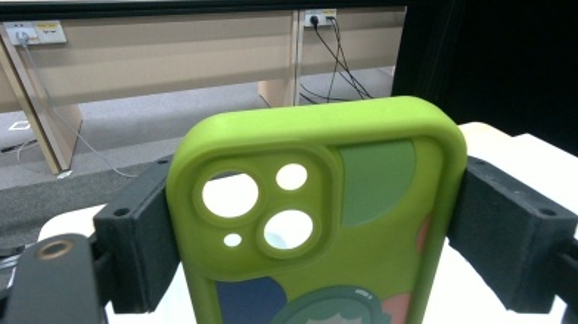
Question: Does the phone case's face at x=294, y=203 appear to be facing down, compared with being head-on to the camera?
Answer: yes

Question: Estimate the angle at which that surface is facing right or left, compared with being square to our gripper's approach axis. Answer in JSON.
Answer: {"direction": "right", "degrees": 9}

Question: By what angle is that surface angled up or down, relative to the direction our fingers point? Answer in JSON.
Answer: {"direction": "down", "degrees": 6}

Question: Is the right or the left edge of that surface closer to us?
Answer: left

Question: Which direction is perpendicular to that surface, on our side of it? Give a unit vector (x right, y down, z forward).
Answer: x=0.15, y=0.43, z=-0.89

